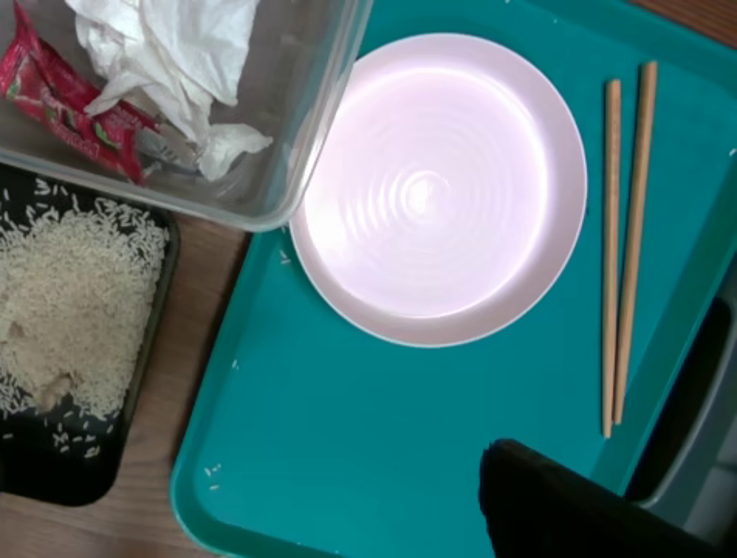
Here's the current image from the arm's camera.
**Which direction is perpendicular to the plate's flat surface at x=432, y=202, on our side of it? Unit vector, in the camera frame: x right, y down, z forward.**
x=0.31, y=0.13, z=-0.94

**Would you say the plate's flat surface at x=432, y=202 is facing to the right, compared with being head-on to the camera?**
yep

